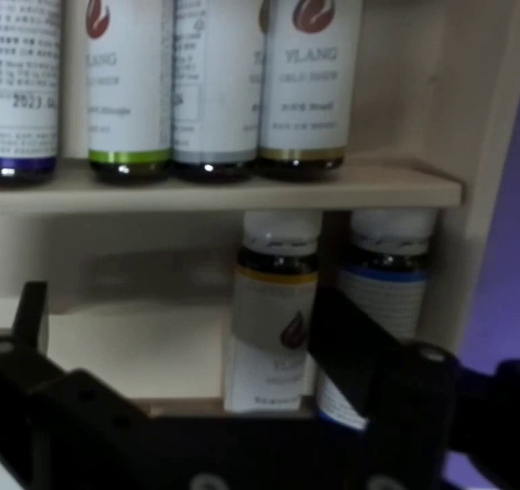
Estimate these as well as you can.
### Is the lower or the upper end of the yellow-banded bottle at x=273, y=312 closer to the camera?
The upper end.

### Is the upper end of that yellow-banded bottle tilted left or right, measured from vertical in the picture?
Right.

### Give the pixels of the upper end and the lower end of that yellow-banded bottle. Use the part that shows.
x=287, y=208 and x=257, y=419

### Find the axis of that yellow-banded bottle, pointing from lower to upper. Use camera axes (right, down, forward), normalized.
x=0.12, y=-0.97, z=-0.21

